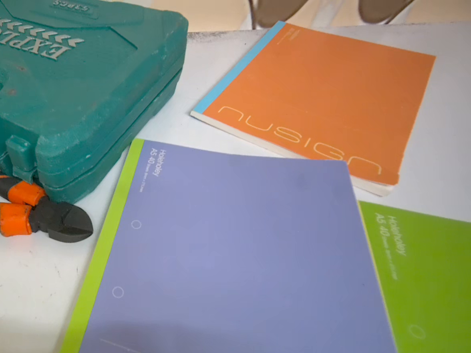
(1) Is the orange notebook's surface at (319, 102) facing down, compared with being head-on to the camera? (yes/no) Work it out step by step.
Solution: Normal (right, down, forward): x=0.32, y=-0.70, z=-0.63
Result: no
